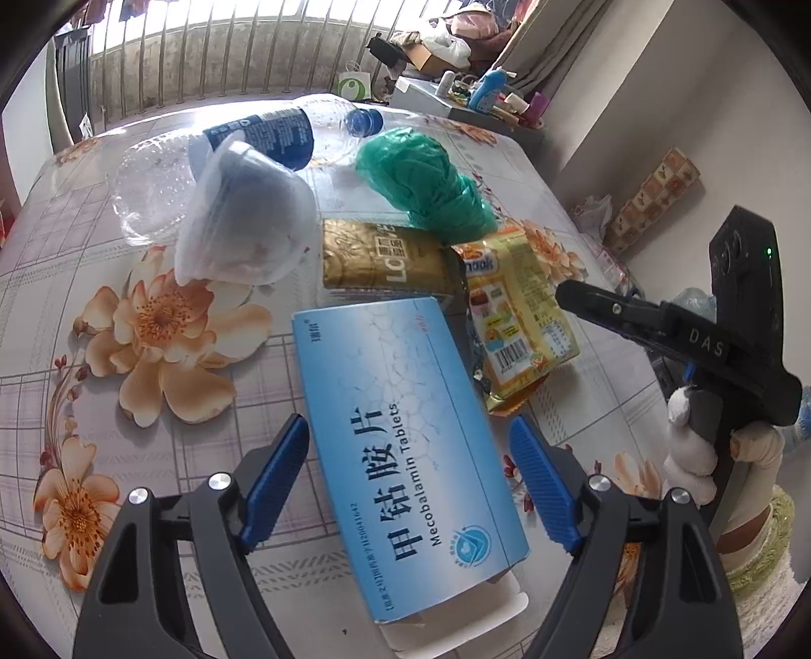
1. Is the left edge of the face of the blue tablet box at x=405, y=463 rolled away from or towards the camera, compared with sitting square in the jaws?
towards
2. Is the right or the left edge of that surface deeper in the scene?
right
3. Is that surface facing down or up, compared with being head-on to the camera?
up
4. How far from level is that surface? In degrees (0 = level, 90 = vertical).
1°
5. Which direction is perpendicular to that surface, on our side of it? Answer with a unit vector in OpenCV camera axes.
x=0.28, y=-0.52, z=-0.80
